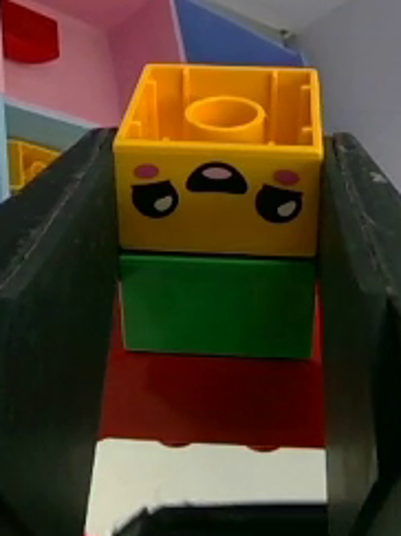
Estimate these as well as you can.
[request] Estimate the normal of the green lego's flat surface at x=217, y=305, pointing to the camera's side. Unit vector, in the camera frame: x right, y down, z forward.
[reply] (-0.10, 0.62, -0.78)
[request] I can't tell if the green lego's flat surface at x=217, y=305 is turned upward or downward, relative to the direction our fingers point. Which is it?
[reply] Up.
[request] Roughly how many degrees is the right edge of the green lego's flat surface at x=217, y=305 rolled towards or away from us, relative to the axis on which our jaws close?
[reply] 3° towards.
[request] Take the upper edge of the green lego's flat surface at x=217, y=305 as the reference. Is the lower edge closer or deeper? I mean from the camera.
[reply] Deeper.
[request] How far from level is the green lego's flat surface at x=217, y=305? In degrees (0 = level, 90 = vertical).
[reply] 79°.
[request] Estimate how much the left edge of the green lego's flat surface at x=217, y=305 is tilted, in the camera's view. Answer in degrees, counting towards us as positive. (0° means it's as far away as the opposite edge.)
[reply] -6
